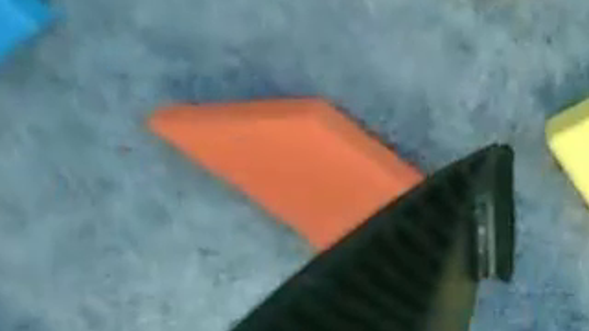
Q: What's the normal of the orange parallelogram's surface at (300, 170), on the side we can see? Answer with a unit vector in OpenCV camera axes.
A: [-0.27, 0.51, -0.82]
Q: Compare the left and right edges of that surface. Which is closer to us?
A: The right edge.
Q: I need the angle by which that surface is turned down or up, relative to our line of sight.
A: Down by 32°.
